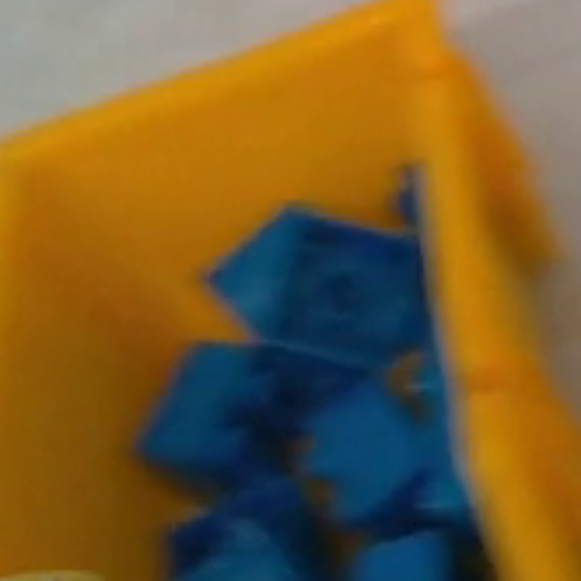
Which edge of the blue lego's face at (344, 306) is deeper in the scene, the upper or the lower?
Upper
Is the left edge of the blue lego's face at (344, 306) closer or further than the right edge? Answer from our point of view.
Further
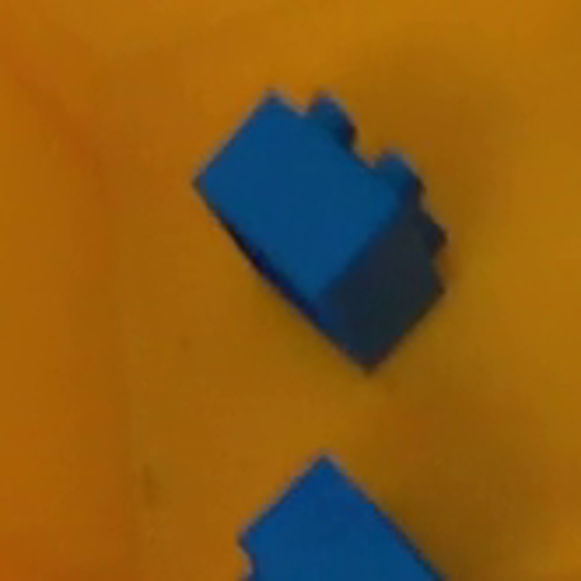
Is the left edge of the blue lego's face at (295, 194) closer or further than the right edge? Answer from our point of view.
Further
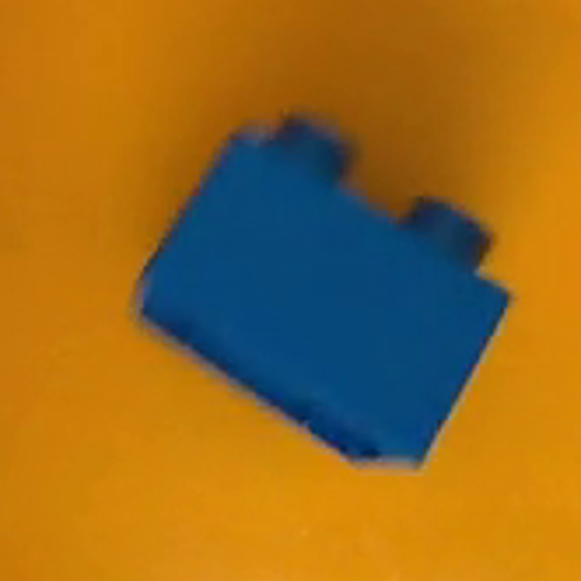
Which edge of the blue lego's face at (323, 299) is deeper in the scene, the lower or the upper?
Lower
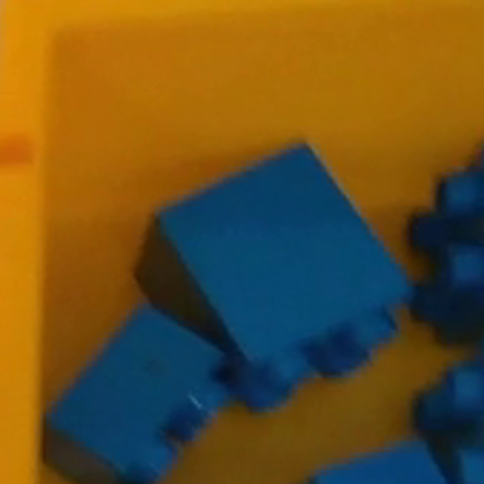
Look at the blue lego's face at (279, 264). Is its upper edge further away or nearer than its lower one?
Further away
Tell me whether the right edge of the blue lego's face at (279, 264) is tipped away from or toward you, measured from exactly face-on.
Away
